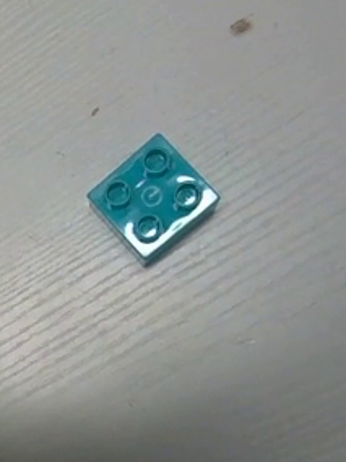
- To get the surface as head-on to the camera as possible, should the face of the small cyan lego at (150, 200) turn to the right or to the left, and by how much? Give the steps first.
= Normal (right, down, forward): x=0.06, y=-0.16, z=-0.99
Result: Turn it left by 2°.
